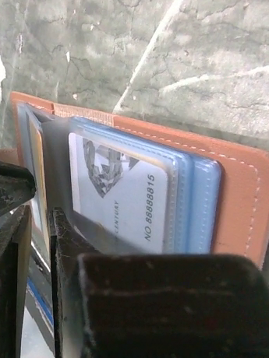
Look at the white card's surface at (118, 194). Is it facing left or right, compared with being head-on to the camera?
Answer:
Left
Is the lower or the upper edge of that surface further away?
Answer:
Lower
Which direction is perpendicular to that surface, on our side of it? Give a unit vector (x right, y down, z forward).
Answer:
(-0.73, 0.26, -0.63)
